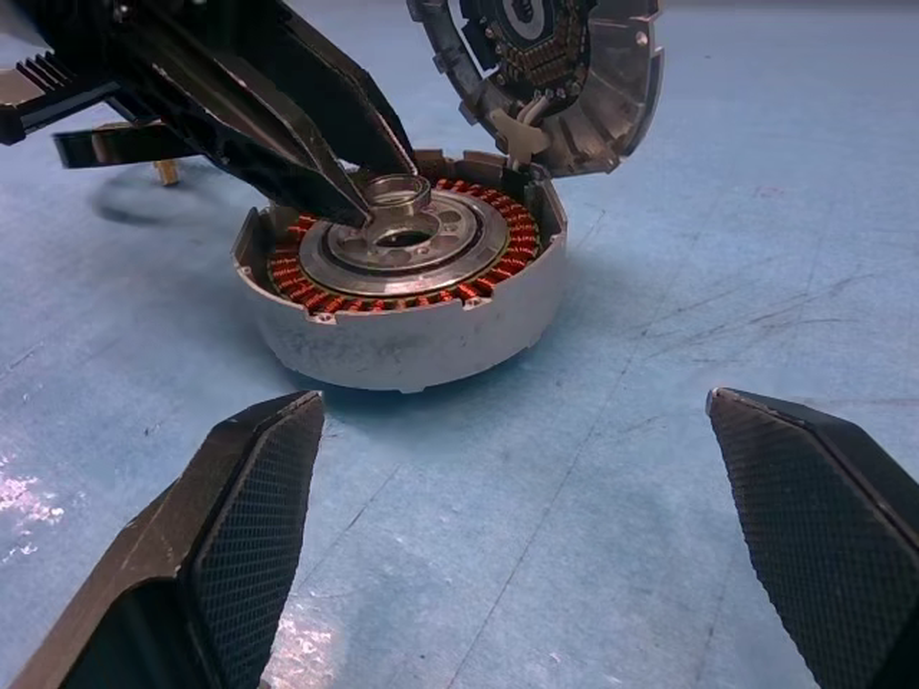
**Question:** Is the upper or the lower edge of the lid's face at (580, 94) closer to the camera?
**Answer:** The upper edge.

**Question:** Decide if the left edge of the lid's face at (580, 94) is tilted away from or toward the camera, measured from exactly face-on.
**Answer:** Away from the camera.

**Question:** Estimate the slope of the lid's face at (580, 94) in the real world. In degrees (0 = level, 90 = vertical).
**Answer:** 86 degrees.

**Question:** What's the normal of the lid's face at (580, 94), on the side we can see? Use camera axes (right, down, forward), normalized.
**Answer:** (-0.77, 0.51, -0.38)

